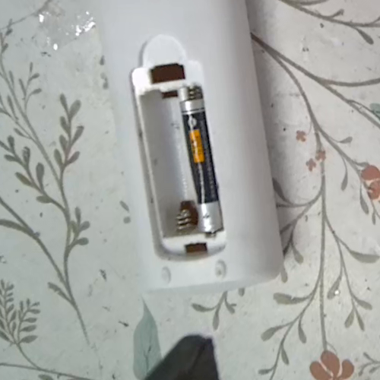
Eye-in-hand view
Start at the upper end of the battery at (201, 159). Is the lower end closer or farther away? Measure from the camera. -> Farther away.
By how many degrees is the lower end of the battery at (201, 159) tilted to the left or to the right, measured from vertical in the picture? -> 10 degrees to the right.
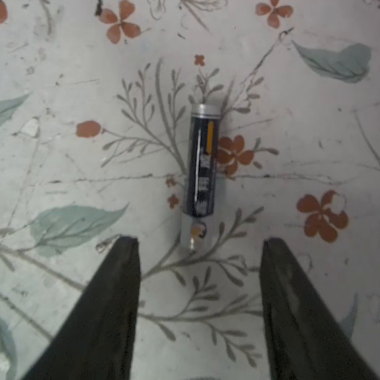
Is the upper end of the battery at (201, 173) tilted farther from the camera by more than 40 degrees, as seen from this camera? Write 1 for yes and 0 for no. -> 0
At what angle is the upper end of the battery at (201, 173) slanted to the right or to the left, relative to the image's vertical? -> 4 degrees to the right.
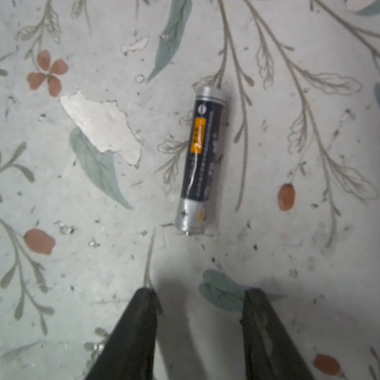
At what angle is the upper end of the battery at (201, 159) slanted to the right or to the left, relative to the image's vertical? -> 9 degrees to the right.
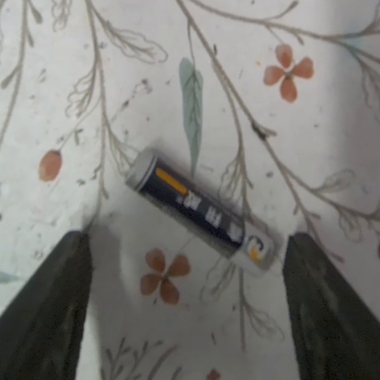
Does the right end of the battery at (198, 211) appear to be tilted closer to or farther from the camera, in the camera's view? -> Farther from the camera.
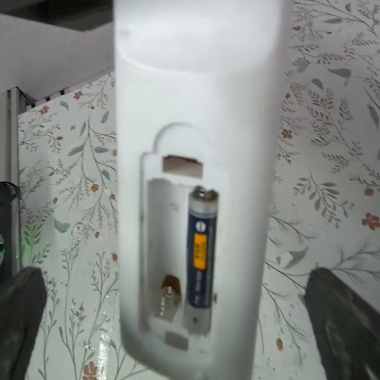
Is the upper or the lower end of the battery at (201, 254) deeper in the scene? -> The lower end.
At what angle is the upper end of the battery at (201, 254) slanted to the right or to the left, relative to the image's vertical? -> 2 degrees to the right.
